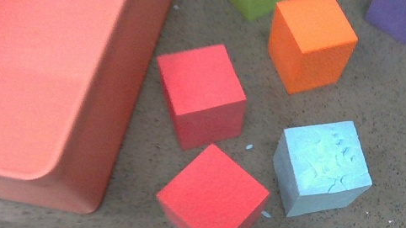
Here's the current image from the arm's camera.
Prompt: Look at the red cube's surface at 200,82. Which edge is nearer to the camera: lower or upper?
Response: the lower edge

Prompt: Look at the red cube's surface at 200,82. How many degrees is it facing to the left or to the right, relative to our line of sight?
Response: 1 degree to the left

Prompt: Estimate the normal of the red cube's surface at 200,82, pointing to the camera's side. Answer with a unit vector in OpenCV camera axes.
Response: (-0.01, -0.57, -0.82)

